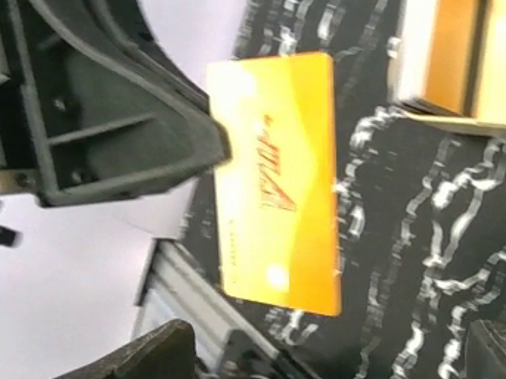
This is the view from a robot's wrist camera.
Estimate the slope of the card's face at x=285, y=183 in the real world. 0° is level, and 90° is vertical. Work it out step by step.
Normal (right, down, forward): x=-0.67, y=0.11, z=-0.73
Up: x=-0.82, y=-0.17, z=-0.54
Result: 21°.
